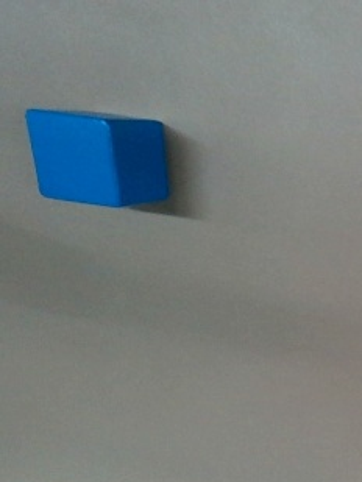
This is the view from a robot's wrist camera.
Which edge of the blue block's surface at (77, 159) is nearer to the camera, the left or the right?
Right.
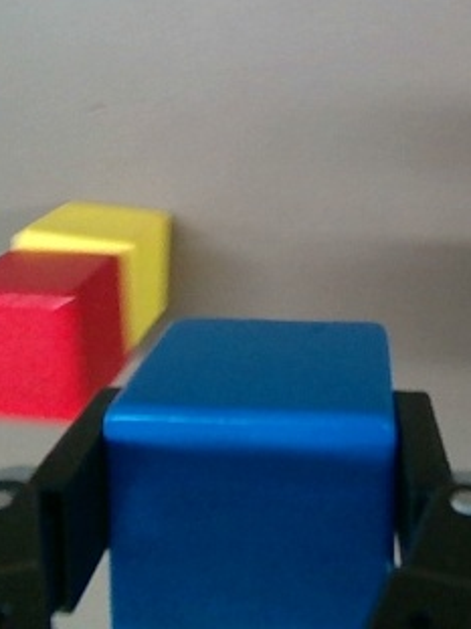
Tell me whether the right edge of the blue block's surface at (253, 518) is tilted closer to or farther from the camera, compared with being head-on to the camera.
Closer.
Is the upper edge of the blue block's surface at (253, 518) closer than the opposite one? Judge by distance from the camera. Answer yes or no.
Yes.
